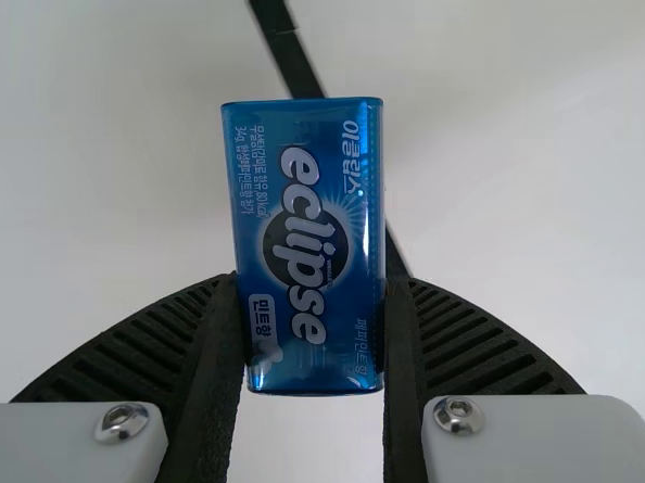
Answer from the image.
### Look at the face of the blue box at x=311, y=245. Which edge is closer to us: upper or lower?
upper

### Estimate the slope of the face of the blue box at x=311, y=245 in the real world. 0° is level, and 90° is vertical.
9 degrees

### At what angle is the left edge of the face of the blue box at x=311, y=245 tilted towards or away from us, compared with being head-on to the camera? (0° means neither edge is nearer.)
8 degrees away

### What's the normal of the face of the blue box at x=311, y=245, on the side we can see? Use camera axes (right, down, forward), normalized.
x=-0.10, y=0.19, z=-0.98

